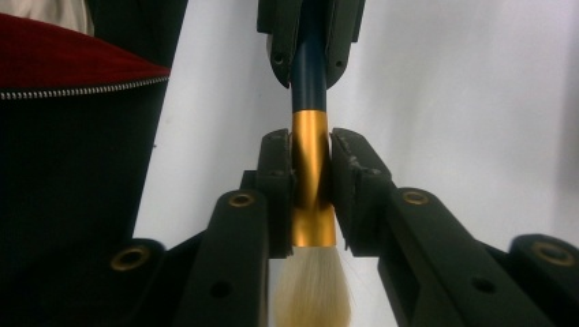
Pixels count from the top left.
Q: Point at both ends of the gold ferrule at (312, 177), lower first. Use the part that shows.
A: (314, 246) and (310, 111)
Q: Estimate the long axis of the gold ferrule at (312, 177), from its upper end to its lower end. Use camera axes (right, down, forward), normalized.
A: [0.02, 0.99, -0.17]
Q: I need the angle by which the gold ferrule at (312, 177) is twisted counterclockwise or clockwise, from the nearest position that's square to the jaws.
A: 1° counterclockwise.
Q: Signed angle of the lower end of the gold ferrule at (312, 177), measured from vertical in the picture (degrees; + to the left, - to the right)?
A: -2
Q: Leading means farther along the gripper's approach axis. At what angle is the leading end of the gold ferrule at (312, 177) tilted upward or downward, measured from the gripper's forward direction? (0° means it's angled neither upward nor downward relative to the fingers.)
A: 62° upward.
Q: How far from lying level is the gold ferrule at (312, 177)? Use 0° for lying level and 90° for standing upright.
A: 1°.
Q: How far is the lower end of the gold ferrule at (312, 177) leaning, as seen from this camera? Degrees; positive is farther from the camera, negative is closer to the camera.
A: -7
